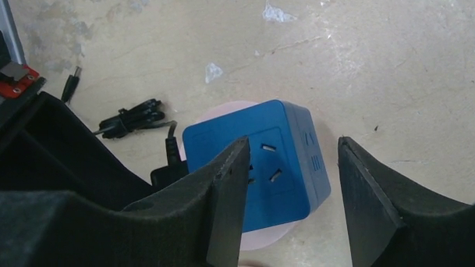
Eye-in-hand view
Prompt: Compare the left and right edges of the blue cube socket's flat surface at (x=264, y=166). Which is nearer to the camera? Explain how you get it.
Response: Normal (right, down, forward): x=-0.42, y=0.00, z=-0.91
Result: The right edge.

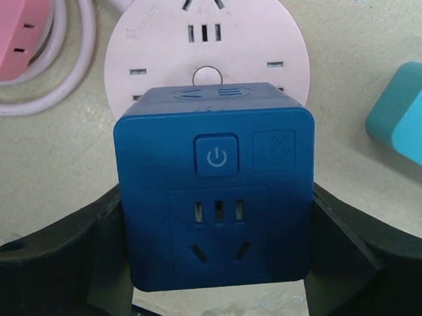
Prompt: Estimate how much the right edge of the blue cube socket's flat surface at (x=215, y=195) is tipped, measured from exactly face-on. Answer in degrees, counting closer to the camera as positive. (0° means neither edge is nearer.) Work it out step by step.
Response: Normal (right, down, forward): x=0.04, y=0.28, z=-0.96
Result: -3

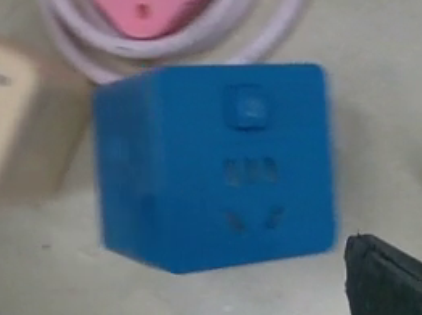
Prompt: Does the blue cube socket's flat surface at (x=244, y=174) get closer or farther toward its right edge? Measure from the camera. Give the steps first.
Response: Normal (right, down, forward): x=0.41, y=-0.03, z=-0.91
Result: Farther.

